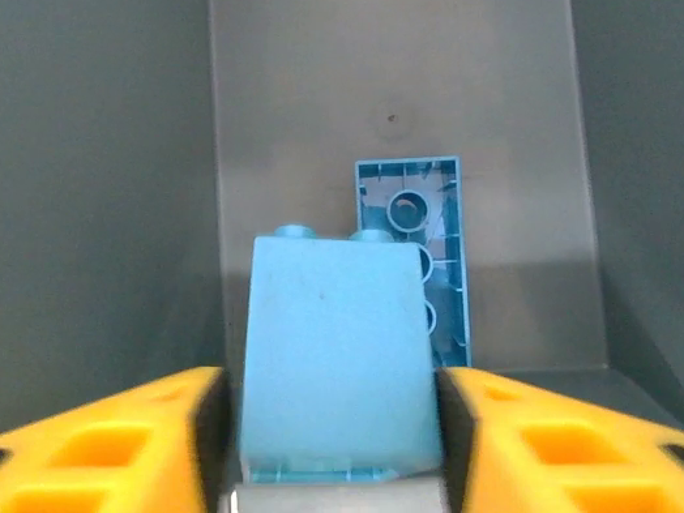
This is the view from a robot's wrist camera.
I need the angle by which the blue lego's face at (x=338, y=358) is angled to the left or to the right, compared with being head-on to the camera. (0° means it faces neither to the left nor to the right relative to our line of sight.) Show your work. Normal (right, down, forward): x=0.08, y=-0.43, z=-0.90
Result: 4° to the right
